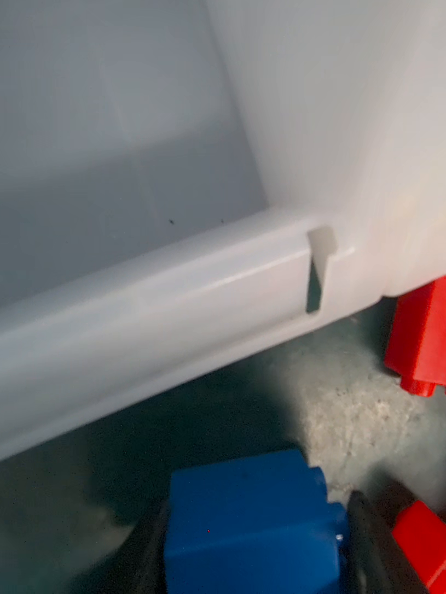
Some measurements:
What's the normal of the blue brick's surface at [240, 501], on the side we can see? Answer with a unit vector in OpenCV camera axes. (-0.10, -0.98, -0.14)
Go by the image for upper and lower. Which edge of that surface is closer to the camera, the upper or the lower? lower
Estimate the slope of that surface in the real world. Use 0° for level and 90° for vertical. 89°
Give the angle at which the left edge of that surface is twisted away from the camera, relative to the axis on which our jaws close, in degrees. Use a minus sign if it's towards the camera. 5
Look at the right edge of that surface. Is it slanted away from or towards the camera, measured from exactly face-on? towards
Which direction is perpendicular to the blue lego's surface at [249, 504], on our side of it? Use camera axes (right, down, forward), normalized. (-0.10, -0.98, -0.14)
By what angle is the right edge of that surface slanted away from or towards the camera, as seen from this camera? towards by 9°
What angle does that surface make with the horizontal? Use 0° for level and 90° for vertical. 89°
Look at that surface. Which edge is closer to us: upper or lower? lower
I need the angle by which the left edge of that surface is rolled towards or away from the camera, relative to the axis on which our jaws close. away by 5°
